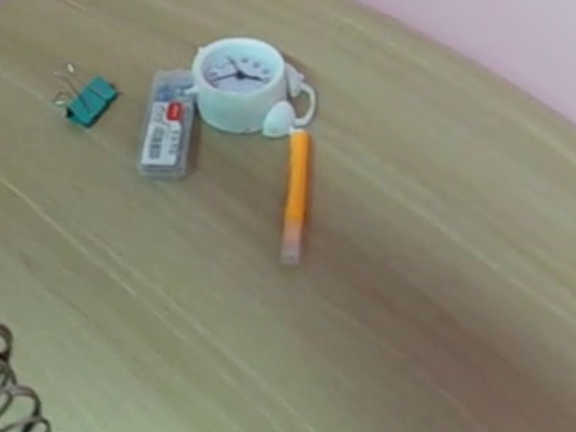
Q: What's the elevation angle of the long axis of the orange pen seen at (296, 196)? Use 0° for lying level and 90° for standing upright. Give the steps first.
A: Ends: upper (301, 129); lower (289, 264)
Axis, lower to upper (right, down, forward): (0.09, -0.78, 0.61)
Up: (0.02, -0.64, -0.77)
Result: 2°
